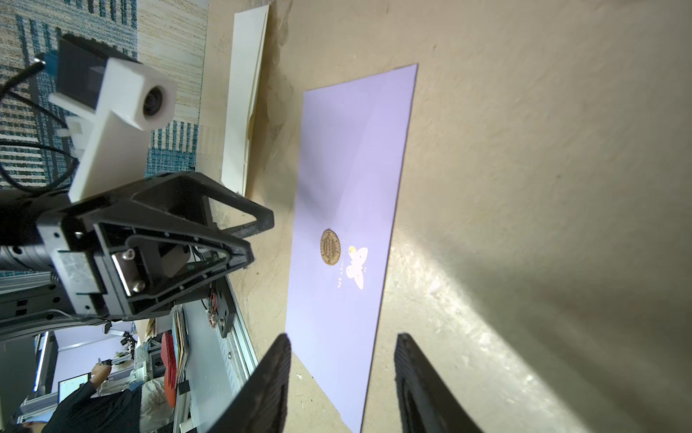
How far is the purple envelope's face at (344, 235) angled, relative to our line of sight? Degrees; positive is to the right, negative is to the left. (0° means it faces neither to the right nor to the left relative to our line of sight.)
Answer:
-49
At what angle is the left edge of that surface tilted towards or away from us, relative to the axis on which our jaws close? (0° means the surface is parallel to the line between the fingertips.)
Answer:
49° away from us
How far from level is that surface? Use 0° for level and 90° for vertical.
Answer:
0°
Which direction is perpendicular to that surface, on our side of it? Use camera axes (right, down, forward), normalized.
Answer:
x=-0.75, y=0.04, z=-0.67
